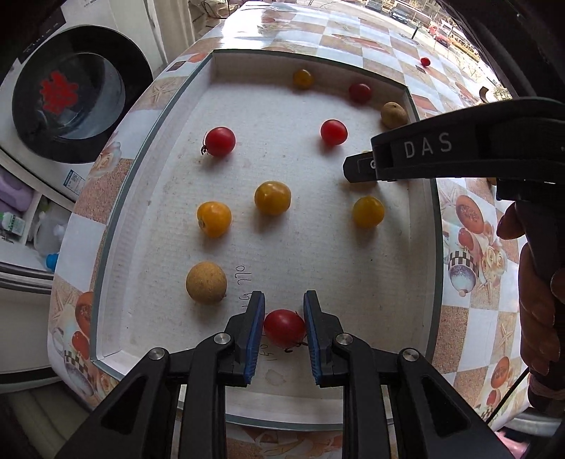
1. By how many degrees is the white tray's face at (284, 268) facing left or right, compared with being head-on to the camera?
4 degrees right
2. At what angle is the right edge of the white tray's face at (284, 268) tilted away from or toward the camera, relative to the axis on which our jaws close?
3 degrees away
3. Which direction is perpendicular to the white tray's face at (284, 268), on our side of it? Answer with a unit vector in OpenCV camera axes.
[0.07, -0.30, -0.95]
